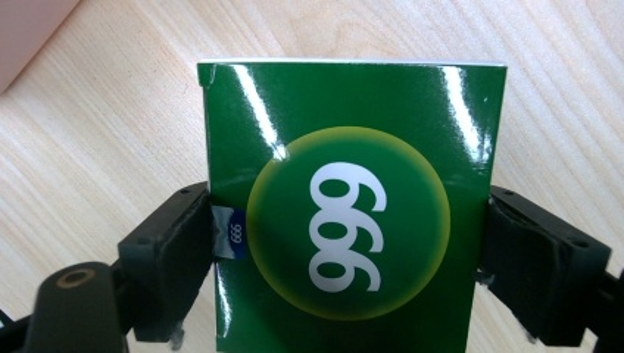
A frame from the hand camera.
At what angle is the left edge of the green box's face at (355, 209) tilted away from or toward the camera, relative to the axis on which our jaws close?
away from the camera by 4 deg

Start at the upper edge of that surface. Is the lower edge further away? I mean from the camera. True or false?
true

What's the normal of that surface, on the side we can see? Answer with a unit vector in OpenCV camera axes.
(-0.06, 0.19, -0.98)

